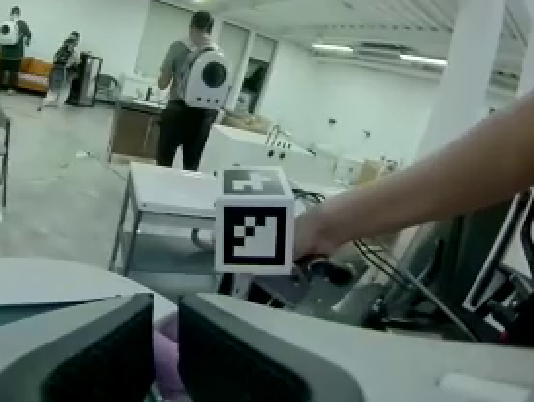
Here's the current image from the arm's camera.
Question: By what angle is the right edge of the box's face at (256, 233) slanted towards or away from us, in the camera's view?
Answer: 4° away

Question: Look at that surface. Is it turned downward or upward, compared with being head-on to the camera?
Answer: down

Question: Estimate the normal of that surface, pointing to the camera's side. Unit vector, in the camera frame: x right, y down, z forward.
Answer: x=0.11, y=0.19, z=-0.97

